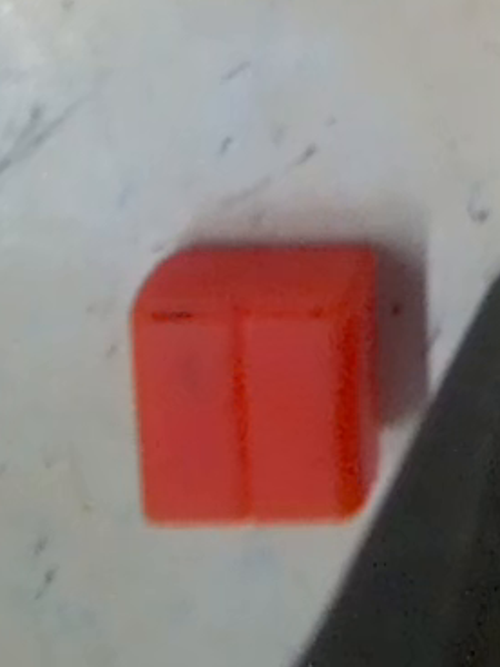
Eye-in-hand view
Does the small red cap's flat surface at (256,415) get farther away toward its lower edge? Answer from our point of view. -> Yes
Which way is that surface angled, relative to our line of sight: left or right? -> Left
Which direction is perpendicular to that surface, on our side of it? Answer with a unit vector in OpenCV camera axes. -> (-0.29, 0.47, -0.83)
